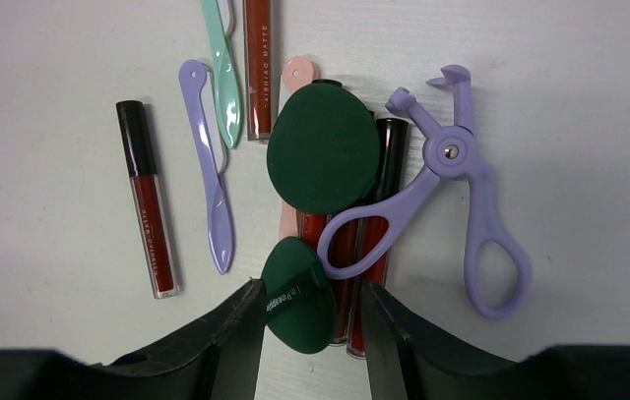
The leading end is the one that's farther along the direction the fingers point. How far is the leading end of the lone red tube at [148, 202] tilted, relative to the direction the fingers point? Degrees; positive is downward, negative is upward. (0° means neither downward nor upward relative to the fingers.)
-48
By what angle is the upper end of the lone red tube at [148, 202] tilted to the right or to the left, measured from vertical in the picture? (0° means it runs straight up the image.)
11 degrees to the left
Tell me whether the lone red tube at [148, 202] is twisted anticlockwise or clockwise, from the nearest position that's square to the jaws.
anticlockwise
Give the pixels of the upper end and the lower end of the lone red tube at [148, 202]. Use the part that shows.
[129, 100] and [166, 297]
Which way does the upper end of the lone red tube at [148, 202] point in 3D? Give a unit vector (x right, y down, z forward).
x=-0.14, y=-0.99, z=-0.04
